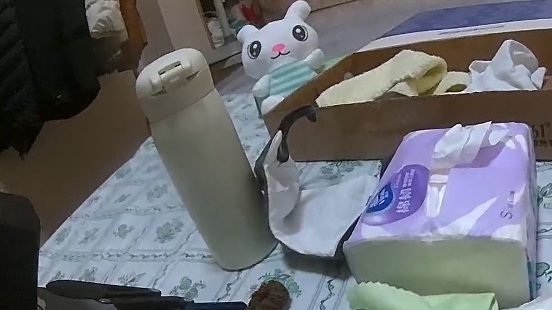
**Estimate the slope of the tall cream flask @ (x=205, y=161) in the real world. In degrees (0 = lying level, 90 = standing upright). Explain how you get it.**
Ends: upper (x=161, y=57); lower (x=258, y=261)
Axis, lower to upper (right, down, forward): (-0.39, -0.87, -0.31)
Up: (-0.40, -0.85, -0.35)
Result: 88 degrees

